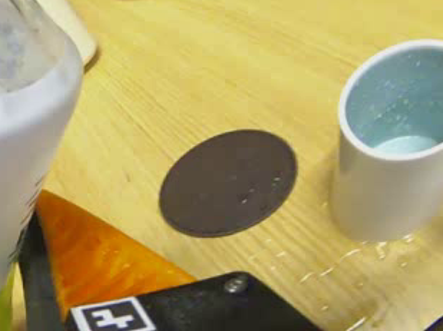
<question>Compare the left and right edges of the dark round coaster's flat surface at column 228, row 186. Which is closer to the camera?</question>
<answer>Right.</answer>
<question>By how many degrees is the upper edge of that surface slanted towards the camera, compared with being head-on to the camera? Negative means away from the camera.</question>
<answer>-31</answer>
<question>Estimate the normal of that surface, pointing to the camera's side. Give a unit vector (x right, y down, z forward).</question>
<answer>[-0.23, -0.54, -0.81]</answer>
